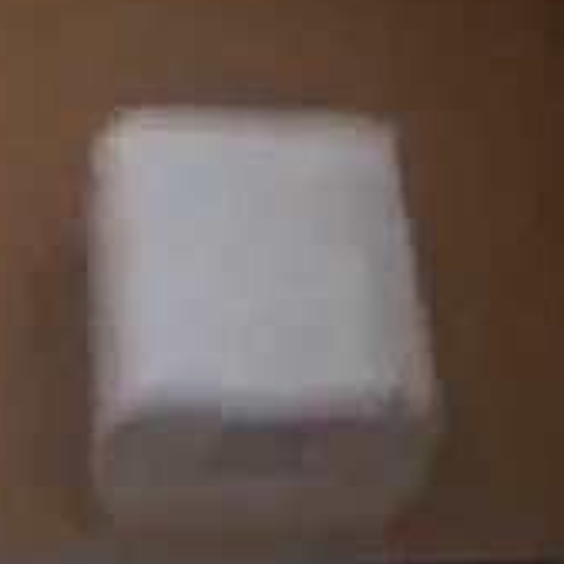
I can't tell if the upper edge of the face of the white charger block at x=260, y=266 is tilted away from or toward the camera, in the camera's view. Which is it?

away

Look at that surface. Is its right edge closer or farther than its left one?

farther

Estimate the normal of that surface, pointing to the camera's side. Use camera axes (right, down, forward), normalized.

x=0.14, y=-0.64, z=-0.76

